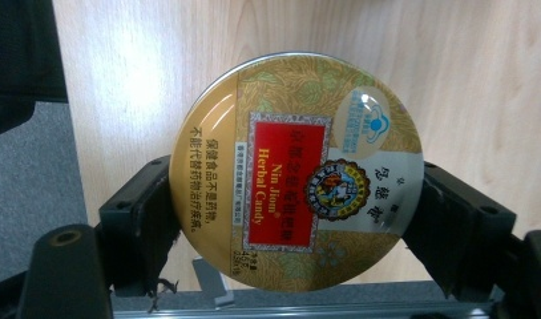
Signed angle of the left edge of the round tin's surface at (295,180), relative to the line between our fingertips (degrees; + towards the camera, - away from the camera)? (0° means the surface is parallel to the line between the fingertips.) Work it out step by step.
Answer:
Normal (right, down, forward): x=0.05, y=0.31, z=-0.95
Line between the fingertips: x=1.00, y=0.01, z=0.05
Result: 0
